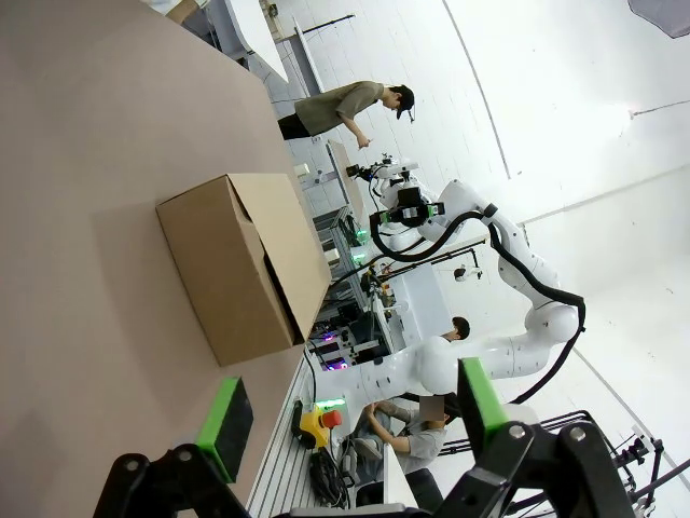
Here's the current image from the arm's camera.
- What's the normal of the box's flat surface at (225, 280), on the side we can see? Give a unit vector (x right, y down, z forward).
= [-0.04, 0.22, -0.97]
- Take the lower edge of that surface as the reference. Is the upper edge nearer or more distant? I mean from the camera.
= Nearer
